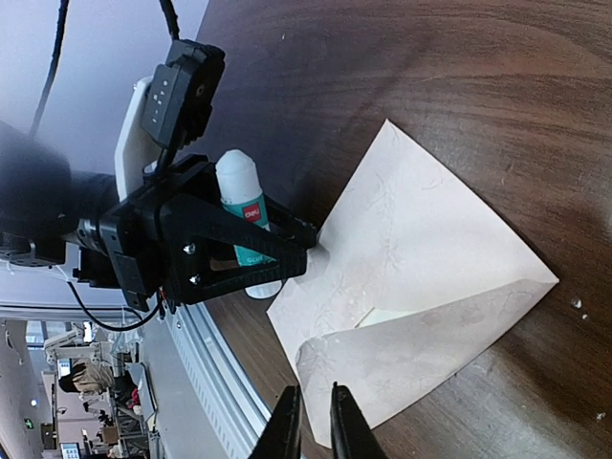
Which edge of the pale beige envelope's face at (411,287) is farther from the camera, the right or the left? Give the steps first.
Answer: Normal (right, down, forward): [-0.79, -0.06, -0.61]
Result: left
